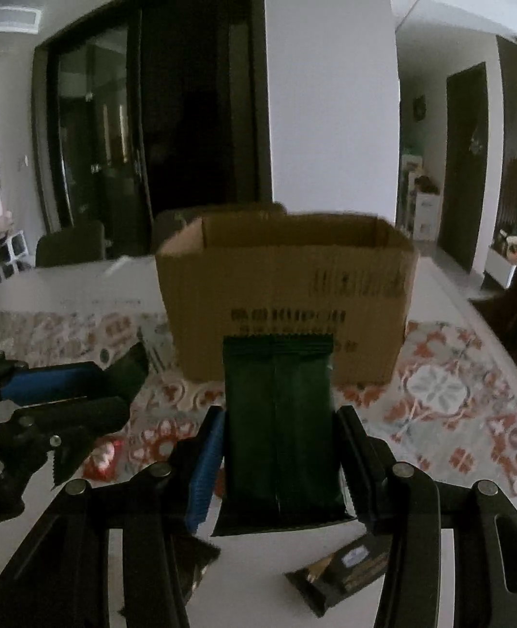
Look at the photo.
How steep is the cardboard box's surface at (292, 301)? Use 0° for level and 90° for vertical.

89°

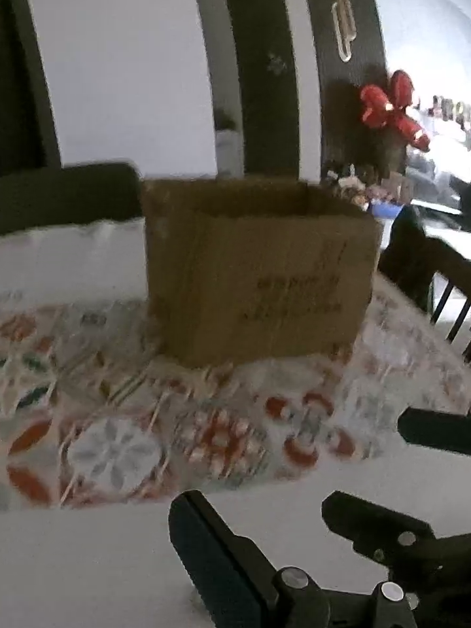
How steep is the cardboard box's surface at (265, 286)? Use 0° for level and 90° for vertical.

89°

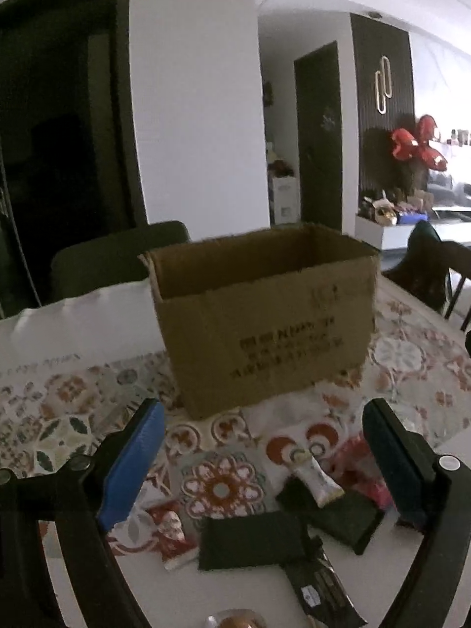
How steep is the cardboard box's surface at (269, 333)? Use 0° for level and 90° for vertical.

88°

